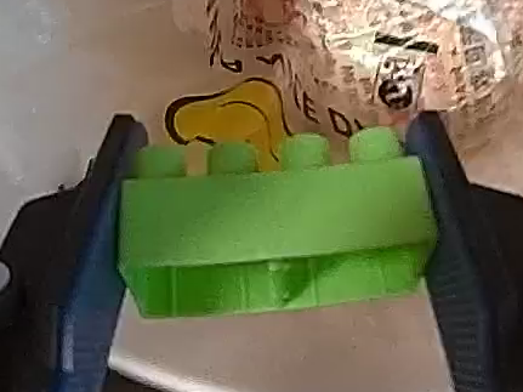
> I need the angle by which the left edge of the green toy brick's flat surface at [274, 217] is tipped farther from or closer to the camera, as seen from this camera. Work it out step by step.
Normal (right, down, forward): (-0.01, -0.38, -0.92)
Result: 0°
